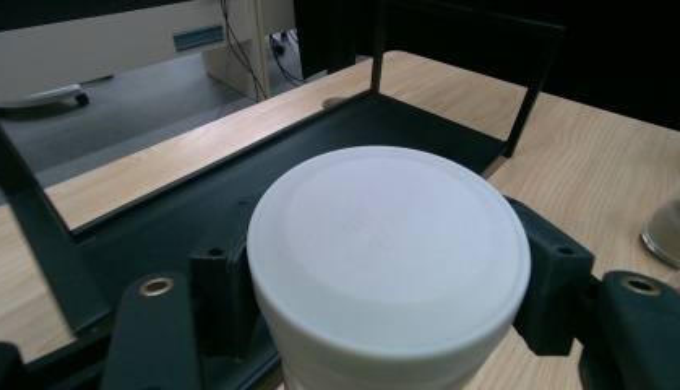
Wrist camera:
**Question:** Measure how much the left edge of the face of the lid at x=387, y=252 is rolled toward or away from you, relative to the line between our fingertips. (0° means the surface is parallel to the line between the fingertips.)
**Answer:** 0°

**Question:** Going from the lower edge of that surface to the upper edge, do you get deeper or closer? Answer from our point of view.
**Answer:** Deeper

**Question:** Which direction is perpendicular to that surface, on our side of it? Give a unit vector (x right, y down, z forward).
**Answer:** [0.01, -0.73, -0.68]

